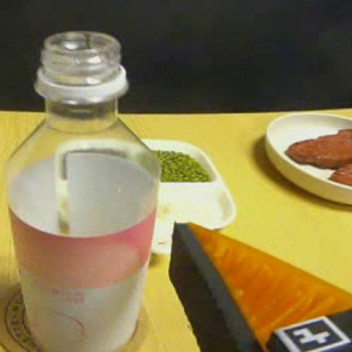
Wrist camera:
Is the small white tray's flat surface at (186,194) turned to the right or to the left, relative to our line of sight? right
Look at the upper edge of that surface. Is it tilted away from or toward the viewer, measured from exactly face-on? away
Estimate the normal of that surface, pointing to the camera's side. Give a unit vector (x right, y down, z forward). (0.21, -0.78, -0.59)
